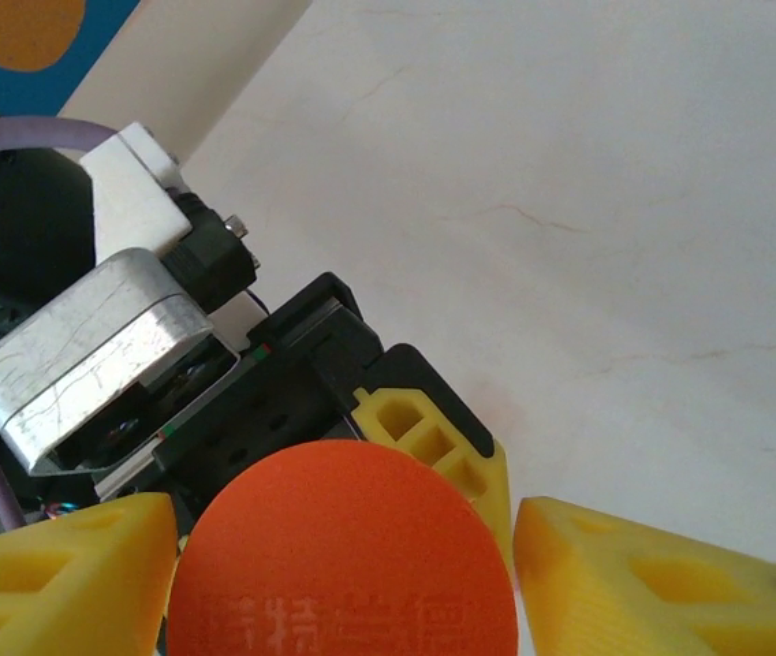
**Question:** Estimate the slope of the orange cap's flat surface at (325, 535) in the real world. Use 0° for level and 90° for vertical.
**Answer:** 27 degrees.

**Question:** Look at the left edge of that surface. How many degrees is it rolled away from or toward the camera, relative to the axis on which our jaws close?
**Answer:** Away from the camera by 3 degrees.

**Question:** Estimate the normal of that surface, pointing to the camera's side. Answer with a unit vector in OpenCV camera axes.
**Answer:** (0.04, -0.35, -0.94)

